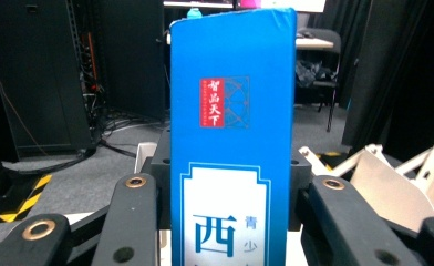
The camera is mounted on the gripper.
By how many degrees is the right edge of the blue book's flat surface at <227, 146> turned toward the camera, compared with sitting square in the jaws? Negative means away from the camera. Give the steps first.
Normal (right, down, forward): (-0.14, 0.12, -0.98)
Line between the fingertips: (1.00, 0.01, 0.07)
Result: 12
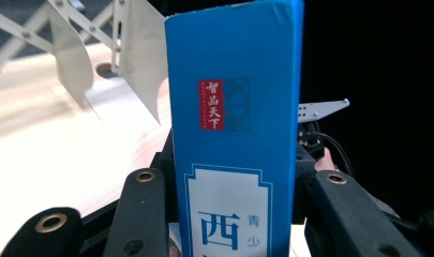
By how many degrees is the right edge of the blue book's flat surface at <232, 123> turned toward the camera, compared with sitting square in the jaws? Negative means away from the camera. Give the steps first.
Normal (right, down, forward): (-0.22, 0.21, -0.95)
Line between the fingertips: (1.00, 0.01, 0.05)
Result: 15
